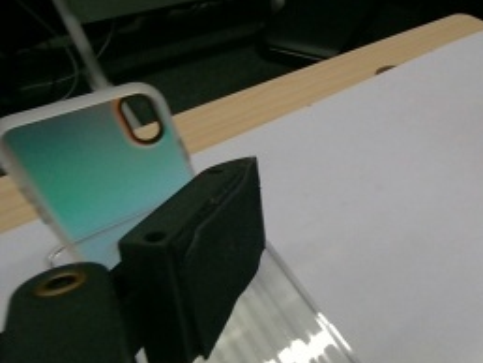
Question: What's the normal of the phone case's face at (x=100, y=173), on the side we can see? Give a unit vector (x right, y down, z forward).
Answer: [0.42, 0.47, -0.78]

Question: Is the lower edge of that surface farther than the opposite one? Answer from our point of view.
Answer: Yes.

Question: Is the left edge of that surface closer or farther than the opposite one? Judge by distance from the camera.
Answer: Closer.

